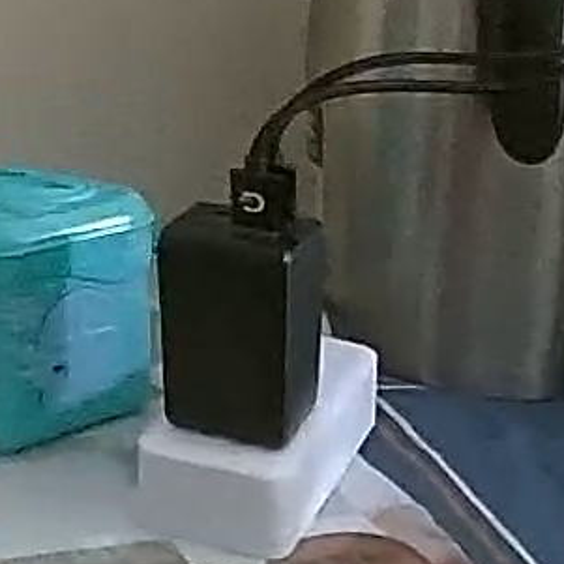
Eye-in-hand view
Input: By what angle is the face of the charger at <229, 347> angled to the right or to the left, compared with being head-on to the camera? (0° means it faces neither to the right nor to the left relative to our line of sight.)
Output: 18° to the left
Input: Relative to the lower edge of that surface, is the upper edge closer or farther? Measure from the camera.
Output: Closer
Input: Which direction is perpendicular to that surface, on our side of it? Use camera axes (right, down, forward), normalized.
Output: [-0.25, 0.34, -0.91]
